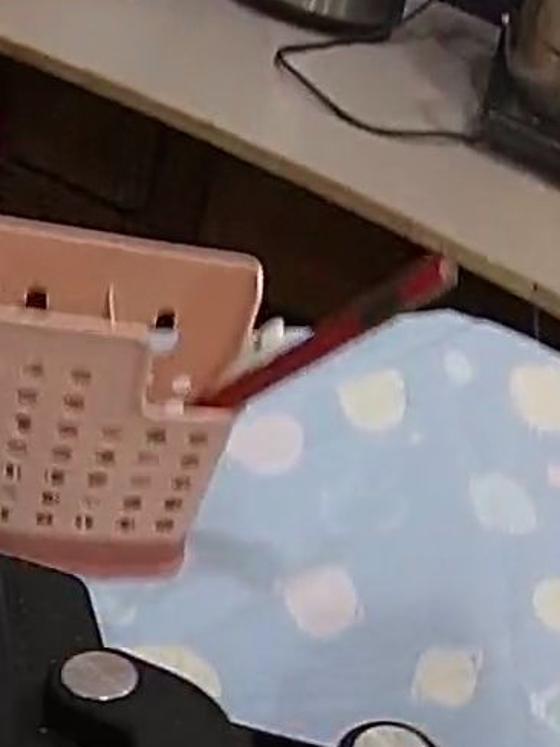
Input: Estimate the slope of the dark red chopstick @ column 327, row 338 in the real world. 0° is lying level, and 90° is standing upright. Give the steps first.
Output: Ends: right column 454, row 262; left column 197, row 411
Axis, left to right (right, down, forward): [0.71, -0.38, -0.59]
Up: [0.32, -0.70, -0.64]
Result: 61 degrees.
